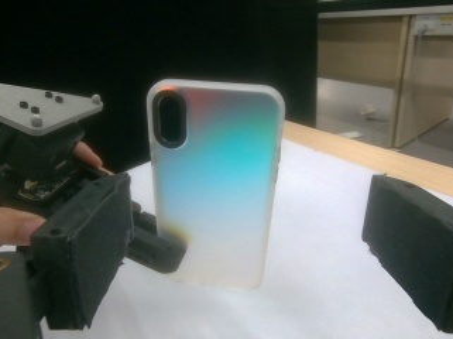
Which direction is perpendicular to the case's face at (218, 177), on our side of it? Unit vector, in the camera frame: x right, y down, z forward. x=-0.07, y=0.45, z=-0.89
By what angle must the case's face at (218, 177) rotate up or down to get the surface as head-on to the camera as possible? turn it up by 28 degrees
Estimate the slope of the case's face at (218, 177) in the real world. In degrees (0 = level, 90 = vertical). 86 degrees
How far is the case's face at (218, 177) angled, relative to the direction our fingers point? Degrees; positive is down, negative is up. 10
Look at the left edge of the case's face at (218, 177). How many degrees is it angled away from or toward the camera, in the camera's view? away by 6 degrees
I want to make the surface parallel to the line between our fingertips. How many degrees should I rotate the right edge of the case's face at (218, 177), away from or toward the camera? turn it away from the camera by 5 degrees
